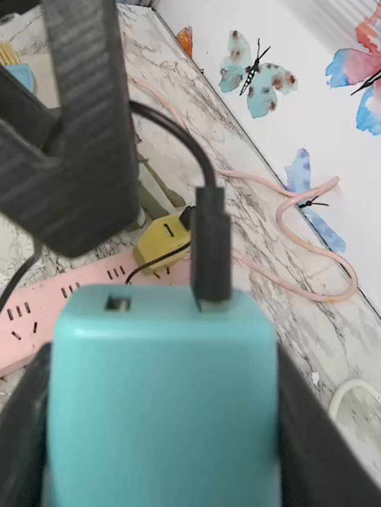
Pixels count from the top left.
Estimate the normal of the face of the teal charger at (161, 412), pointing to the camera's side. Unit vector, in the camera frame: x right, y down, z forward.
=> (0.12, 0.15, -0.98)
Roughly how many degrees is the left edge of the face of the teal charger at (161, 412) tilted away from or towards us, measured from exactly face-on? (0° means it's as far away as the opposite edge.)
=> 3 degrees towards
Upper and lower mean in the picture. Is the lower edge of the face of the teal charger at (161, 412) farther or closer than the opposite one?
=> farther
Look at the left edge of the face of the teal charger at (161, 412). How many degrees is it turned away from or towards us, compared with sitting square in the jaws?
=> 2 degrees towards
